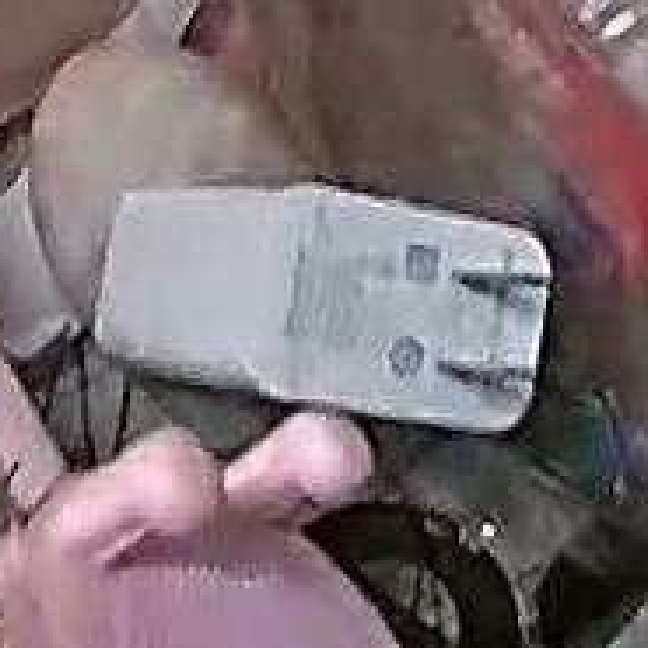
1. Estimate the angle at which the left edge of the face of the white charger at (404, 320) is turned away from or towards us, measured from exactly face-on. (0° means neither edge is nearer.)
Towards us by 29°.
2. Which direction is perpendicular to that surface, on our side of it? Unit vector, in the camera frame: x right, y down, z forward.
x=0.45, y=0.05, z=-0.89
